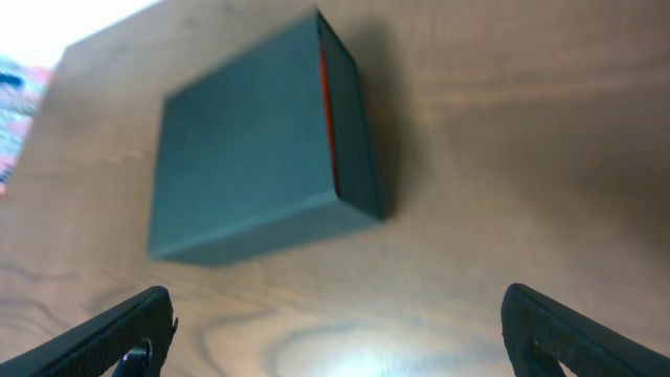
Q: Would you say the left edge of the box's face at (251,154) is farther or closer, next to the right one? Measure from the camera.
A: farther
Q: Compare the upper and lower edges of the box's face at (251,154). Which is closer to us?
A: the lower edge
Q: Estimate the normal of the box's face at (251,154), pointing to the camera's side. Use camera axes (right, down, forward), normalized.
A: x=-0.50, y=-0.29, z=-0.81
